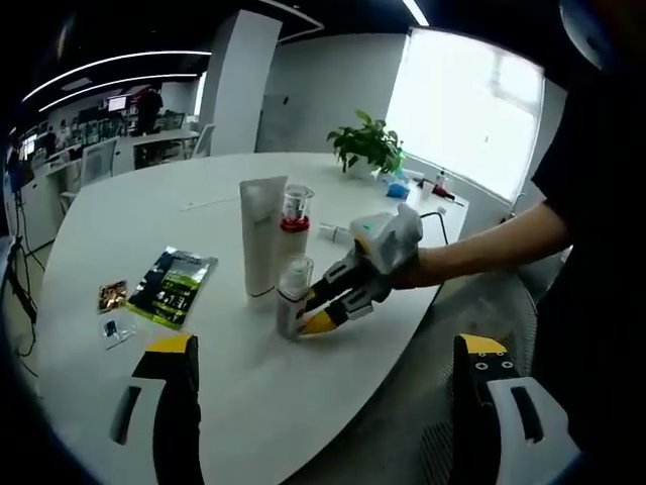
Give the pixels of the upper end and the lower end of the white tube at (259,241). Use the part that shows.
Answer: (263,175) and (260,306)
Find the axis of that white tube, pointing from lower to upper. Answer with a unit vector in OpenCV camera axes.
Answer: [0.17, -0.85, -0.50]
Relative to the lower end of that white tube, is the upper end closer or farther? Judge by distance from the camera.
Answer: closer
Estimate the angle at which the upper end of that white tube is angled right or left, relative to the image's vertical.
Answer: right by 1 degree
